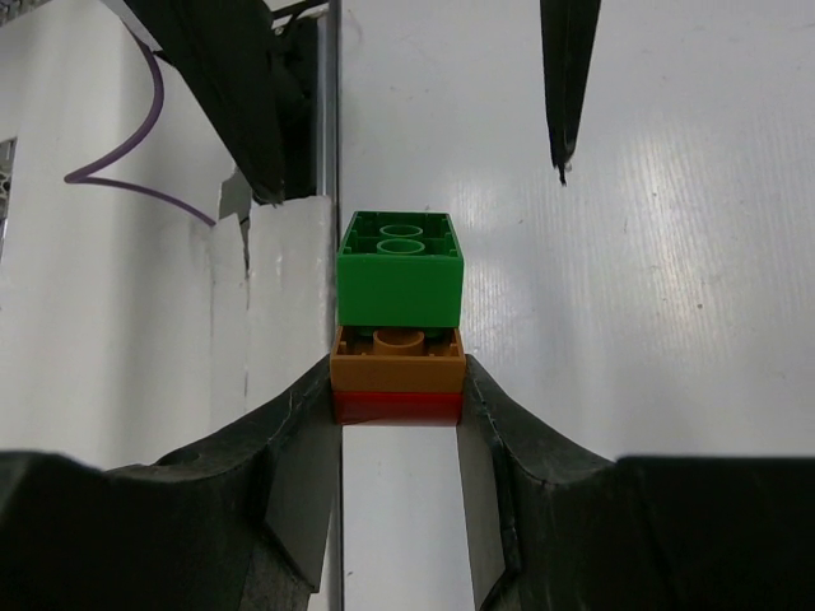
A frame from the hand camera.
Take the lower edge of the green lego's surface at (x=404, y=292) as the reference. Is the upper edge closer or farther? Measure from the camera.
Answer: closer
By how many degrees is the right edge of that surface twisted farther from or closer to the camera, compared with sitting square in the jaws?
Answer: farther from the camera by 2°
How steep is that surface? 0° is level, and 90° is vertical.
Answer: 40°
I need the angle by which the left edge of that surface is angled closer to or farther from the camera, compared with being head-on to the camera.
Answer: 0°
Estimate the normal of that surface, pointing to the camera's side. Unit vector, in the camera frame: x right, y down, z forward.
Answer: x=0.00, y=0.38, z=-0.93
